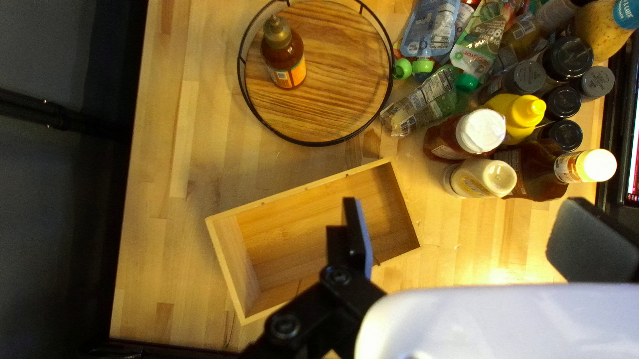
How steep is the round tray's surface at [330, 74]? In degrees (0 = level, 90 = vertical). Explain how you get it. Normal (right, down, forward): x=-0.03, y=-0.03, z=-1.00
Up: x=-0.02, y=-0.04, z=-1.00
Result: 1 degree
